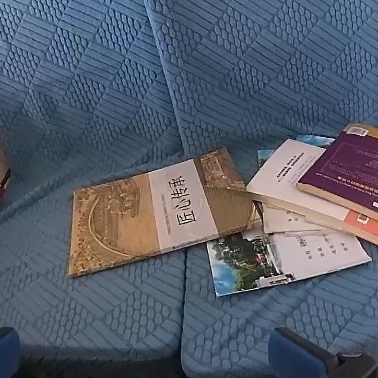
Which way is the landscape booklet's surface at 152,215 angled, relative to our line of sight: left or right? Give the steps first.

Normal (right, down, forward): (-0.20, -0.76, -0.62)
Result: left

